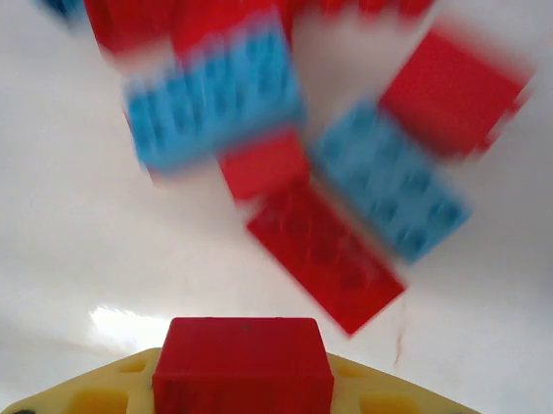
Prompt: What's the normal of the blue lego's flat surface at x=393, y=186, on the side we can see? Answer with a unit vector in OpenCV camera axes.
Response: [-0.06, 0.00, -1.00]

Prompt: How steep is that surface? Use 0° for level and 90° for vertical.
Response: 0 deg

